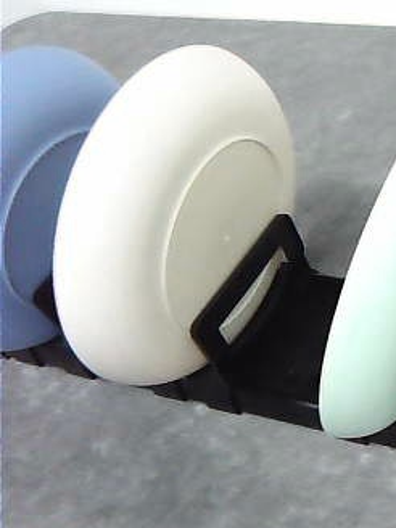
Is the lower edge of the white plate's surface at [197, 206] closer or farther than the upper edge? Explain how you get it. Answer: Normal (right, down, forward): x=0.80, y=0.26, z=-0.54
Result: farther
